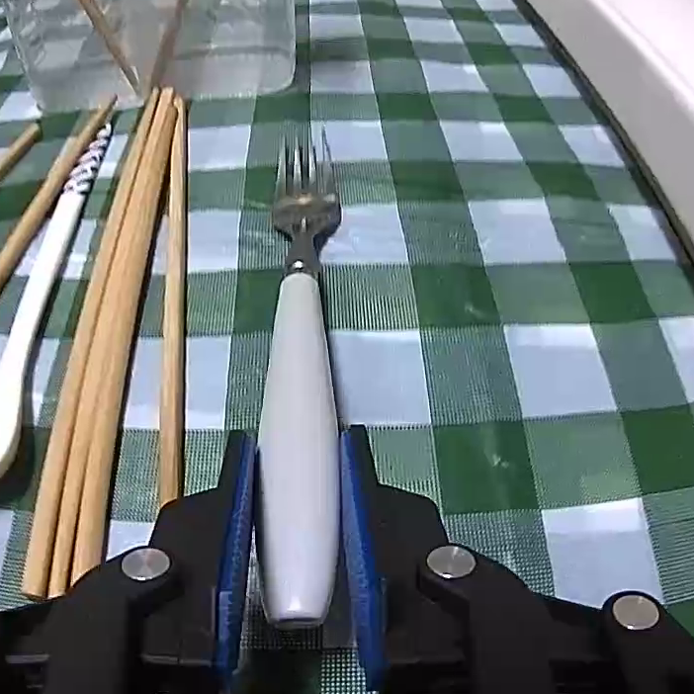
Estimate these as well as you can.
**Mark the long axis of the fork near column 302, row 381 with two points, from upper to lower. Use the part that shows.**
column 306, row 133 and column 297, row 626

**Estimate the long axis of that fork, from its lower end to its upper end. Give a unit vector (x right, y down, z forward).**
(-0.04, -0.65, 0.76)

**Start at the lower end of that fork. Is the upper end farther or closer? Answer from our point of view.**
farther

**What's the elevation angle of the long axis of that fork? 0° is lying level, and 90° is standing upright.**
13°

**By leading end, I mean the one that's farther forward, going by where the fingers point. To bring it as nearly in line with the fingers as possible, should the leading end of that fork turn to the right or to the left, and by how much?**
turn it 1° left

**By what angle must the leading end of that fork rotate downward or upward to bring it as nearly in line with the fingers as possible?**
turn it 21° down

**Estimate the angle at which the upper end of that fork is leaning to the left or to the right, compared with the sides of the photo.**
1° right

